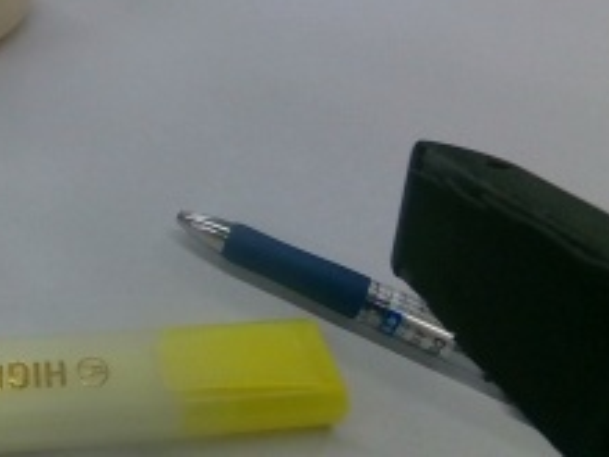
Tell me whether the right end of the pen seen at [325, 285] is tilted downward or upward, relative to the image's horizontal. down
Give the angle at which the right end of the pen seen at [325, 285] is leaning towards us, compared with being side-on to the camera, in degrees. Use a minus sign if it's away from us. -5
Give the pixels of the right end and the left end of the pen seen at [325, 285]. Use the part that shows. [511, 378] and [179, 211]
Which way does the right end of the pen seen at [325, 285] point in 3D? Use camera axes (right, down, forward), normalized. (0.90, 0.43, 0.02)
